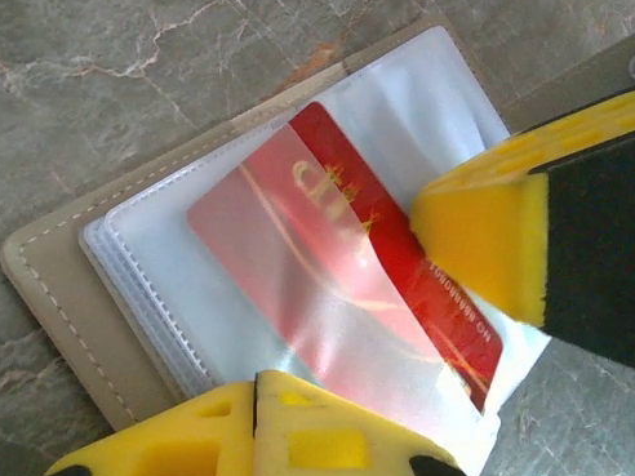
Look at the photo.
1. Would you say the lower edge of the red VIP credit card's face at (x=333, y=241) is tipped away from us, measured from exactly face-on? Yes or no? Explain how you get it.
Normal (right, down, forward): [0.56, -0.25, -0.79]
Result: no
